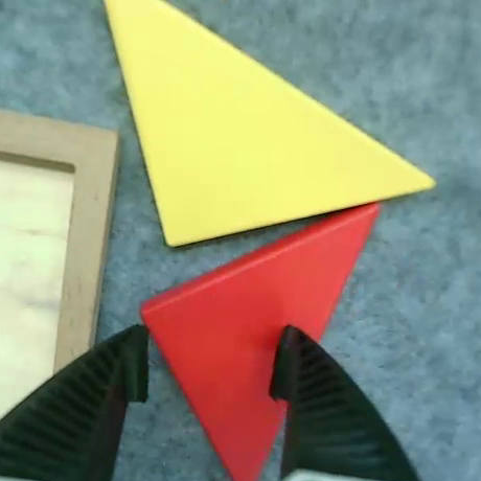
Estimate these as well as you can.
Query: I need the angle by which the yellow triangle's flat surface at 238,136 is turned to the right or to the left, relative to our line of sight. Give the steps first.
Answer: Normal (right, down, forward): [0.10, 0.24, -0.97]
Result: 5° to the right.
